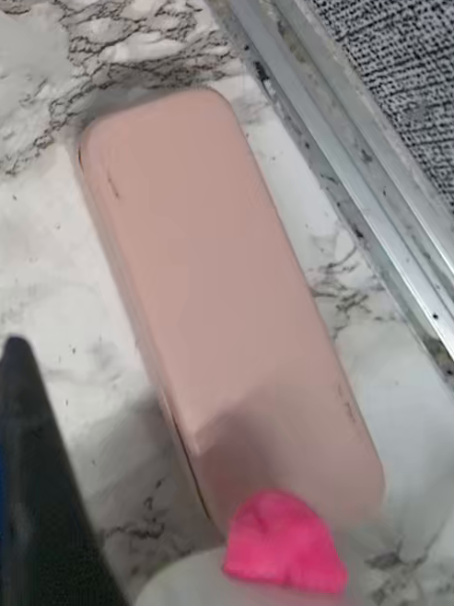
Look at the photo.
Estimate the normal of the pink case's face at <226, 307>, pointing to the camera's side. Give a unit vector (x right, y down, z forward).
x=0.35, y=0.10, z=-0.93
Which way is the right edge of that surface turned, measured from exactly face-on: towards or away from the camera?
Away from the camera.
